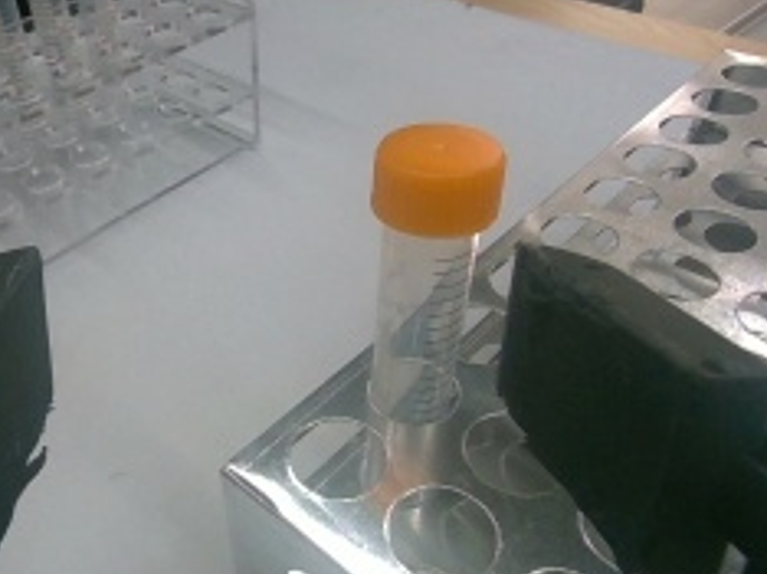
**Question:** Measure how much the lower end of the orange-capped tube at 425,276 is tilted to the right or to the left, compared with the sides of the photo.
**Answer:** 8 deg left

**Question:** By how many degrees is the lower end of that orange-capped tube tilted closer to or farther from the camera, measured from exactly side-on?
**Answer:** 37 deg farther

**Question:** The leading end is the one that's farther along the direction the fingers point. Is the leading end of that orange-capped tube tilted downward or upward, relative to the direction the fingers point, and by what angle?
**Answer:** 70 deg down

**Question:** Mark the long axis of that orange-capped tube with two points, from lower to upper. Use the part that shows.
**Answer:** 404,424 and 445,125

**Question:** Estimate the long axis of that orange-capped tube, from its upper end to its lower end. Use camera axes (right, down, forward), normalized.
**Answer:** x=-0.07, y=0.80, z=0.60

